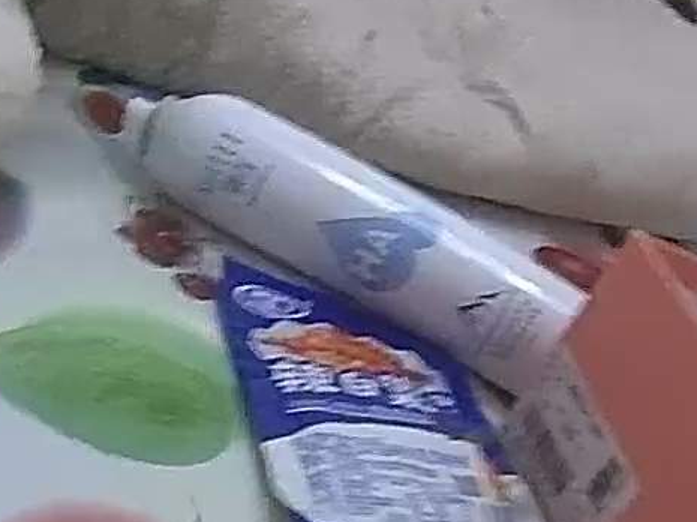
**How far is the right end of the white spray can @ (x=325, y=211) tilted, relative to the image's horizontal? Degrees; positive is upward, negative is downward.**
-29

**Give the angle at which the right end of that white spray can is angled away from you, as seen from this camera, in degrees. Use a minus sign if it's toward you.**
-7

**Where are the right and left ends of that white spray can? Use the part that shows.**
(x=558, y=347) and (x=85, y=90)

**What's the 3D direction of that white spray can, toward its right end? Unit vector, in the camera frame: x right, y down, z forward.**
[0.87, 0.49, -0.08]

